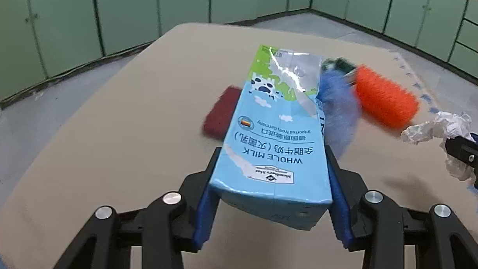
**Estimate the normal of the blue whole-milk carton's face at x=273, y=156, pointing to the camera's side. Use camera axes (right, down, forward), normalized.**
x=0.07, y=-0.71, z=-0.70

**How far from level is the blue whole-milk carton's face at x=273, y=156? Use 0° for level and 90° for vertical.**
4°.

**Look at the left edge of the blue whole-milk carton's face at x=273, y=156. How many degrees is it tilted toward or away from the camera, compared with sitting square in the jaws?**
Toward by 8°.

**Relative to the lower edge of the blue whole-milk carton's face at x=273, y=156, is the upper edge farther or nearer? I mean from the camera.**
Farther.

